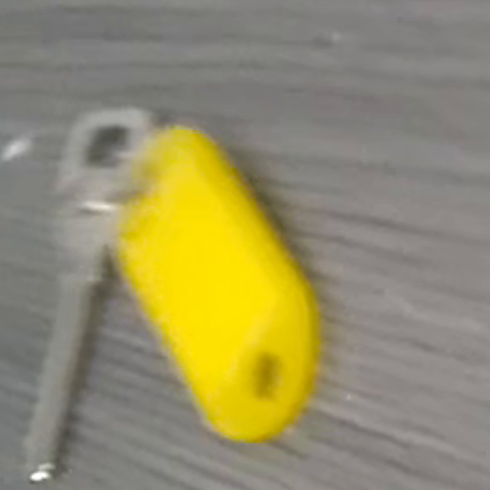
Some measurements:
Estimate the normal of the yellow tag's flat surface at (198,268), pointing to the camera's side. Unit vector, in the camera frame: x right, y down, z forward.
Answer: [-0.80, -0.26, -0.53]
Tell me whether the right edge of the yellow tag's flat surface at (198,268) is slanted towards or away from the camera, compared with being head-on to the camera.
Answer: Towards
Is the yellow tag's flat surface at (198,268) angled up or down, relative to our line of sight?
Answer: Up
